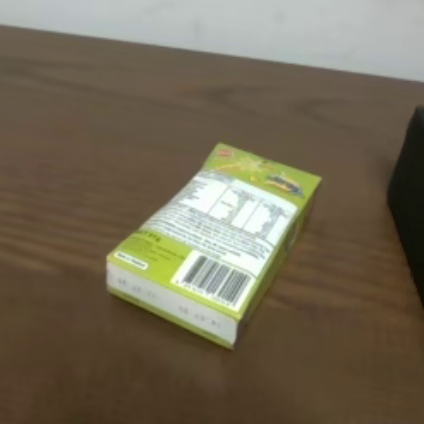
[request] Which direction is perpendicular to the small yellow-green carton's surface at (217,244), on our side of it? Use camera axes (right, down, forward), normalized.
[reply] x=0.13, y=-0.75, z=-0.65
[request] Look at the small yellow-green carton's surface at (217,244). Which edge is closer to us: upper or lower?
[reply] the lower edge
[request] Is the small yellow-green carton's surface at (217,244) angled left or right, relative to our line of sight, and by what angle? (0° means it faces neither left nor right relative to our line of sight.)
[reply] right by 11 degrees
